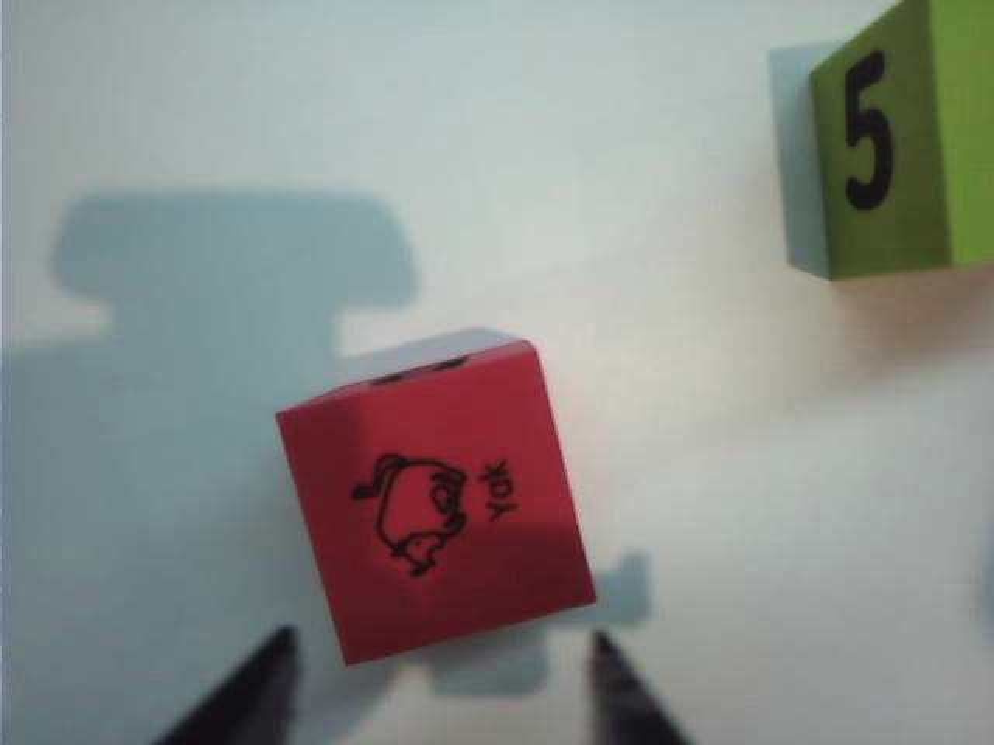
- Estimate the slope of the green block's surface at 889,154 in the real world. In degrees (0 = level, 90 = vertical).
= 90°
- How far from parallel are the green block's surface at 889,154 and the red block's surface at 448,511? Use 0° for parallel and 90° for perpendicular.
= 90°
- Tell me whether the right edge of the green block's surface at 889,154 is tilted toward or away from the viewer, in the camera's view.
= Toward the viewer
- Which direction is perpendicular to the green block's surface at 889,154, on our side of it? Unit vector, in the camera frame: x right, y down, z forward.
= (-0.99, 0.14, 0.02)
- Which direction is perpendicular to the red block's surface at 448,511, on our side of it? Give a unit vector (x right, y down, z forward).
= (0.00, 0.08, -1.00)
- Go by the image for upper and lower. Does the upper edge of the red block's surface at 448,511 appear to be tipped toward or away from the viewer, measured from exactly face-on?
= Toward the viewer
